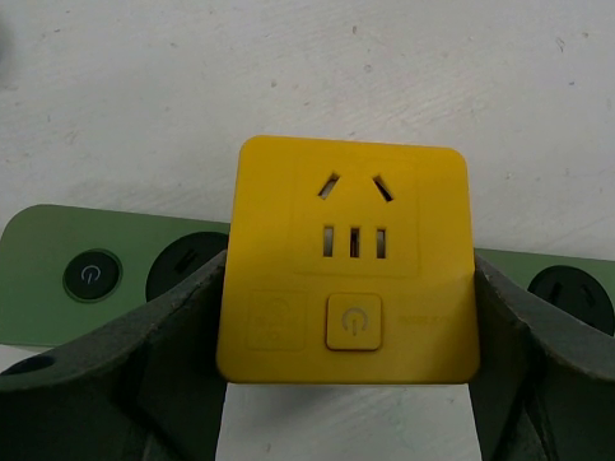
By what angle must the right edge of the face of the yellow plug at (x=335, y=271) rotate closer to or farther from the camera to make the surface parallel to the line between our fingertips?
turn it closer to the camera by 8°
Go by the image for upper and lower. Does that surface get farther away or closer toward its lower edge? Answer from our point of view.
closer
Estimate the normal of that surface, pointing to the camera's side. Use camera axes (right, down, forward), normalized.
x=0.03, y=-0.33, z=-0.95
